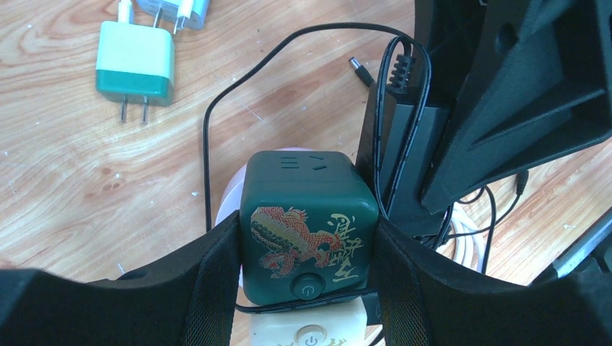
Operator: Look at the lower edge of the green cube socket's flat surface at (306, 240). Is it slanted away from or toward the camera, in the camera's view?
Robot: away
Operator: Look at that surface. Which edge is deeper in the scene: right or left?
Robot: right
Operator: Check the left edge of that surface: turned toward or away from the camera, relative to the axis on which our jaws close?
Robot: toward
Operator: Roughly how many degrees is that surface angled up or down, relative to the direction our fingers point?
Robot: 34° up
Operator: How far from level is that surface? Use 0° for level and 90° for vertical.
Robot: 20°
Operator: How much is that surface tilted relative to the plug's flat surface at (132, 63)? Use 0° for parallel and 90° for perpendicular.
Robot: 22°
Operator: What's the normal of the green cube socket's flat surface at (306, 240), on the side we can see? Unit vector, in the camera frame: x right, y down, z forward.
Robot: [0.14, 0.27, -0.95]
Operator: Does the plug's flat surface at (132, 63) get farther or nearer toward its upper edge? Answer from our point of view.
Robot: farther
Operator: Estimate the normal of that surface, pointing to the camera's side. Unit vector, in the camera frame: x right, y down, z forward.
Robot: [0.25, -0.09, -0.96]
